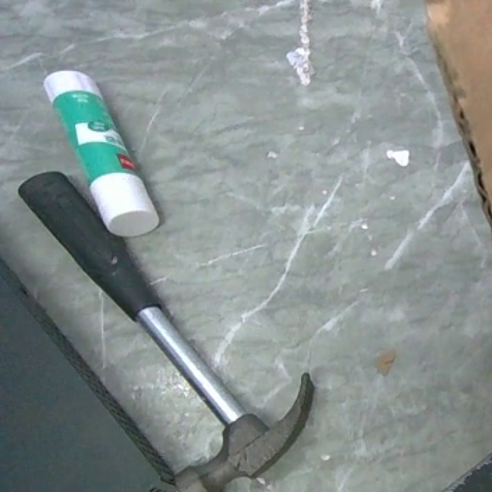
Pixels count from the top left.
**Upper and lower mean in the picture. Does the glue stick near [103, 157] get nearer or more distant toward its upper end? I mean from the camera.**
more distant

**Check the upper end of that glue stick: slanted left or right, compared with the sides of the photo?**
left

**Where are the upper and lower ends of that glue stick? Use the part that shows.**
[61, 71] and [140, 234]

